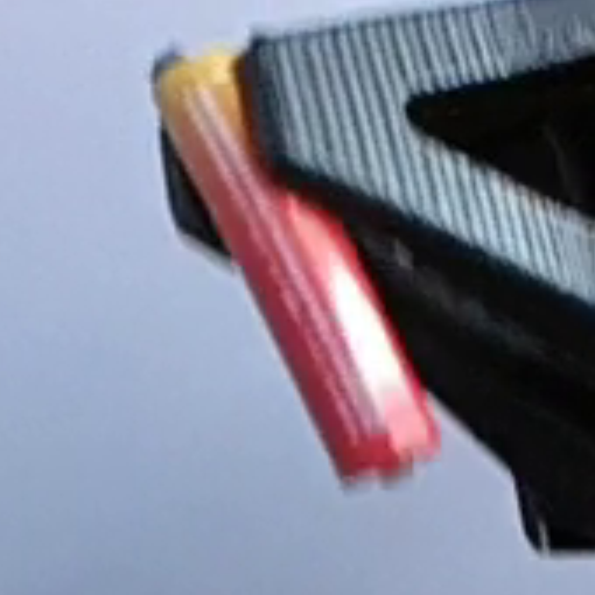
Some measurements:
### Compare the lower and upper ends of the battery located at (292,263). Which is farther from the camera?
the upper end

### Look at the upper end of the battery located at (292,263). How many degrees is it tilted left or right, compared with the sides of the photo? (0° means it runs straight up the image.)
left by 32 deg

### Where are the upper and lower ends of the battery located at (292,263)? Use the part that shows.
(162,61) and (414,470)

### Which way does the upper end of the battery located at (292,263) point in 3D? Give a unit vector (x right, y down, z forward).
[-0.50, -0.84, 0.22]

